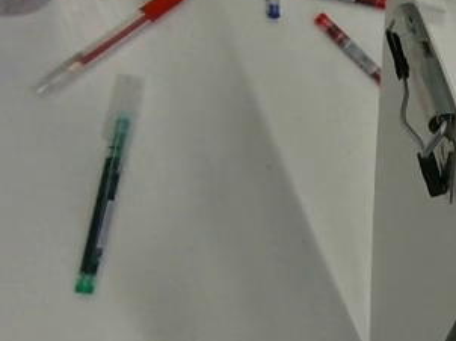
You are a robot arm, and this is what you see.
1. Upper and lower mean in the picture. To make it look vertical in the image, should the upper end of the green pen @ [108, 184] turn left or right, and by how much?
turn it left by 12°
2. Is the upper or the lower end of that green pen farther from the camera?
the upper end
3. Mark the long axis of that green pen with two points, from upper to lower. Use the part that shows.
[133, 75] and [84, 294]
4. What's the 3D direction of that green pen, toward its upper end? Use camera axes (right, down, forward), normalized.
x=0.18, y=-0.96, z=0.24
